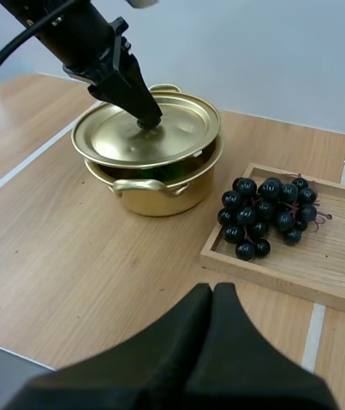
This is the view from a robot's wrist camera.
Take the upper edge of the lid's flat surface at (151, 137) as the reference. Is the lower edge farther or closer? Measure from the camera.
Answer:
Closer.
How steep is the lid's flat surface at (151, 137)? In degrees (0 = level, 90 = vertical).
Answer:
2 degrees.
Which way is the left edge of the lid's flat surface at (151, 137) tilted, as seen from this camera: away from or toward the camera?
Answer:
Away.
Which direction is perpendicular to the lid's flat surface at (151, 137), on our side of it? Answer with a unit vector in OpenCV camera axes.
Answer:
(-0.12, -0.69, -0.71)
